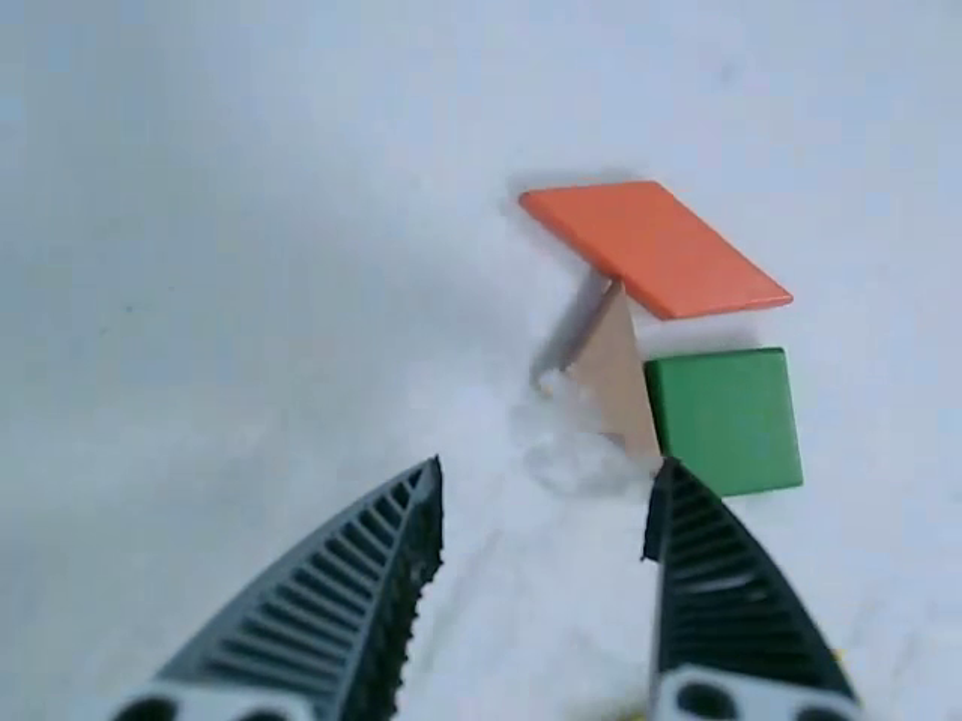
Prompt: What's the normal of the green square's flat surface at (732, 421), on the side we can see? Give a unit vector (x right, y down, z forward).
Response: x=0.20, y=-0.07, z=-0.98

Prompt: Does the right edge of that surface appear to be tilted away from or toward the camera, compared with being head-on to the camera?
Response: Away.

